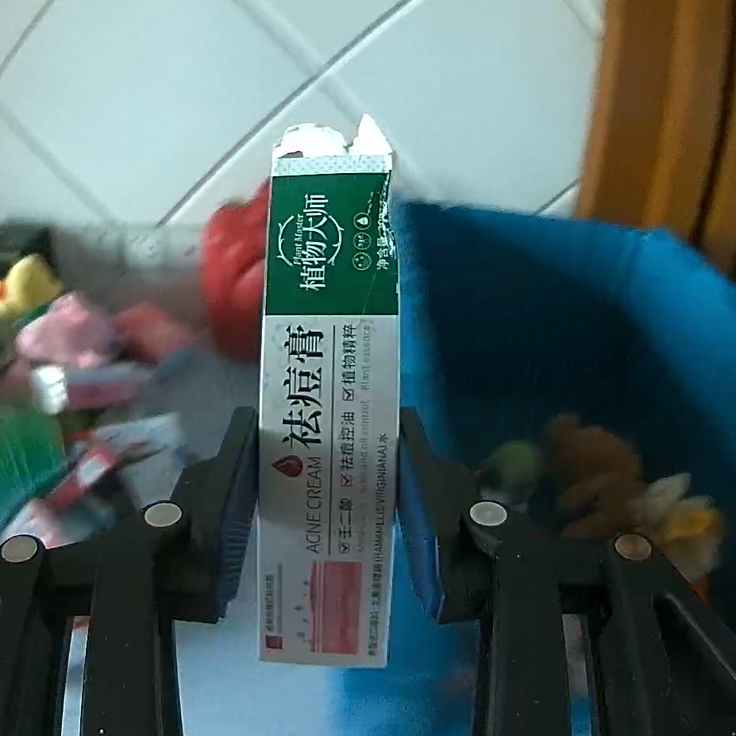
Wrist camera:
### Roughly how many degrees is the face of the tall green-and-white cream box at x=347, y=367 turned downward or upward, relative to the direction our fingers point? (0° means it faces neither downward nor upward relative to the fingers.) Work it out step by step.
Normal (right, down, forward): x=-0.02, y=-0.02, z=-1.00
Fingers: x=-0.08, y=-0.40, z=0.91
Result: 25° up

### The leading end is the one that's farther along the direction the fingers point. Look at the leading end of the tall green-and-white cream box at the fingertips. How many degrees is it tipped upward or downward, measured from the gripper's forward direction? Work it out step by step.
Ends: upper x=339, y=116; lower x=320, y=668
Axis, lower to upper (right, down, forward): x=0.03, y=-1.00, z=0.02
Fingers: x=-0.08, y=-0.40, z=0.91
Result: 65° up

